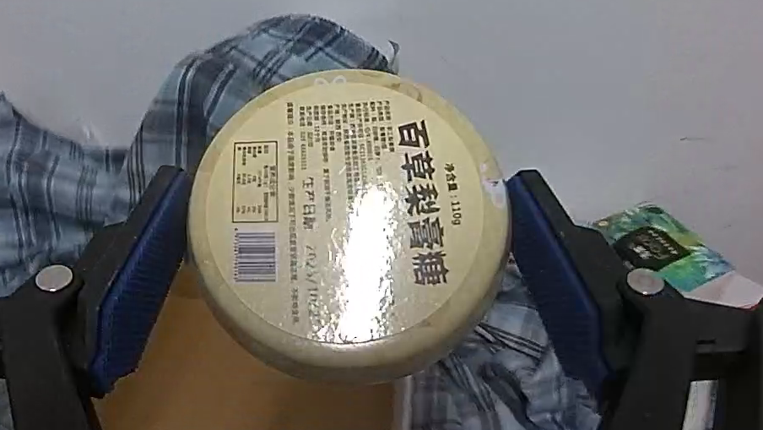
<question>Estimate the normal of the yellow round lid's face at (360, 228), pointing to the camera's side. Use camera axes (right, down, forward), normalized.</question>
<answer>x=0.02, y=-0.36, z=-0.93</answer>
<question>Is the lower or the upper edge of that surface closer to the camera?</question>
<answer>lower</answer>
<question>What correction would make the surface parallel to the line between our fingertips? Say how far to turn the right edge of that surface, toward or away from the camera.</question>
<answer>turn it 3° away from the camera</answer>
